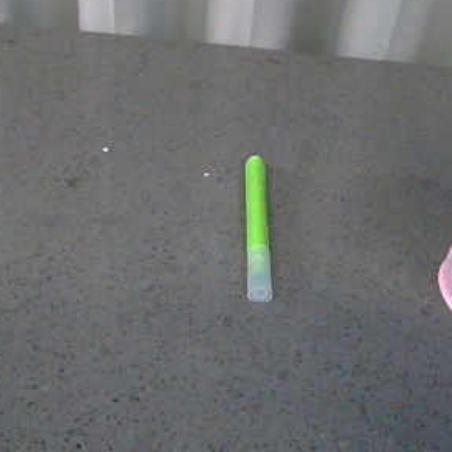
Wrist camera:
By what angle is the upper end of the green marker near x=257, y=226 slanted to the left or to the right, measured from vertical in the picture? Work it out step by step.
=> Ends: upper x=254, y=155; lower x=259, y=301
Result: 2° to the left
